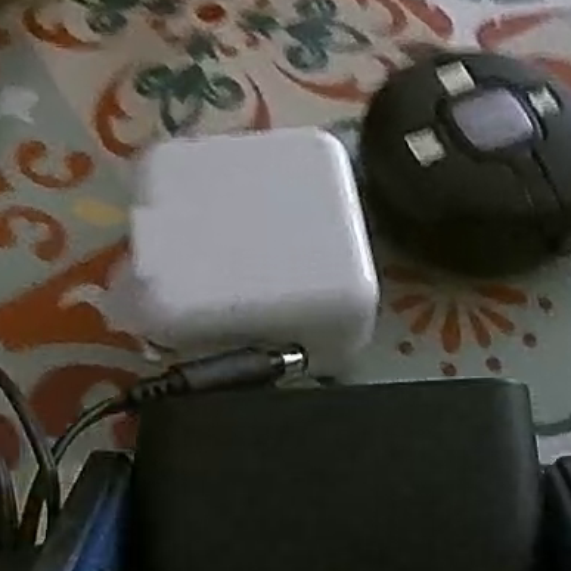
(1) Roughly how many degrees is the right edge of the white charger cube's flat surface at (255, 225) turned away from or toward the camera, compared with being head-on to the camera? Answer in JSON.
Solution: {"direction": "away", "degrees": 1}
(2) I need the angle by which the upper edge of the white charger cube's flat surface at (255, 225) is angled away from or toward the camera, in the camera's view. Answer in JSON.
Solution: {"direction": "away", "degrees": 33}
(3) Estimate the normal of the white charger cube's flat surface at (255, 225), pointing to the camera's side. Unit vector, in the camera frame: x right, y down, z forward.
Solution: (0.04, -0.49, -0.87)
